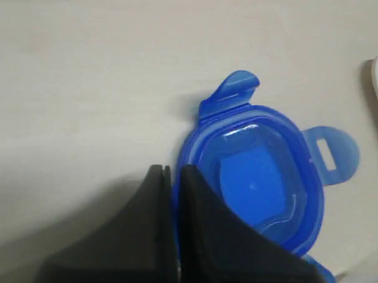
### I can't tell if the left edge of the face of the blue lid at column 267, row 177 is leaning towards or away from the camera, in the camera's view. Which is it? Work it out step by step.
Normal (right, down, forward): (0.44, -0.15, -0.89)
Result: Towards

